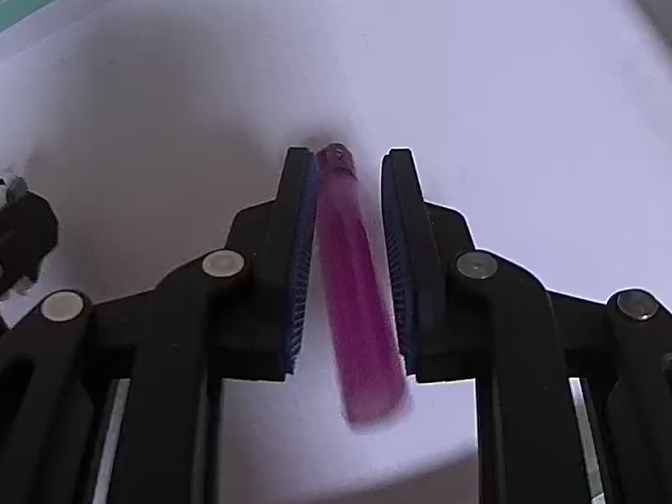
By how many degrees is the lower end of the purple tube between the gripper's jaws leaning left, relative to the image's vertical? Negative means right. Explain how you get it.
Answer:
Ends: lower (379, 424); upper (327, 144)
Result: -11
